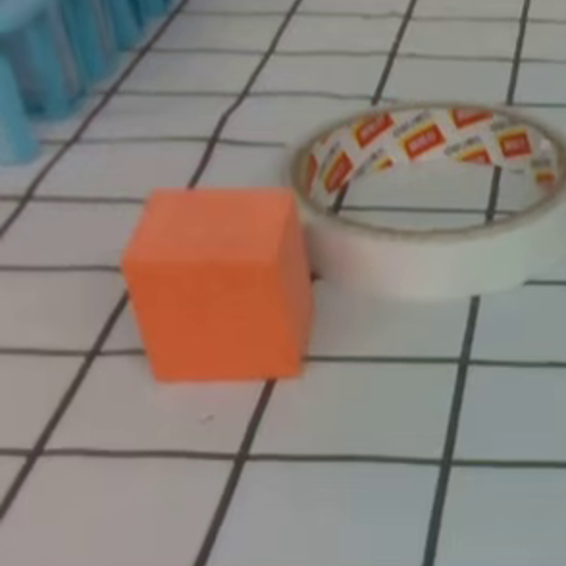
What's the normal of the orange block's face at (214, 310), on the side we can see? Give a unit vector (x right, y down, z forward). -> x=-0.06, y=0.52, z=-0.85
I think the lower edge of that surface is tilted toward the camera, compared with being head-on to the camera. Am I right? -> nope
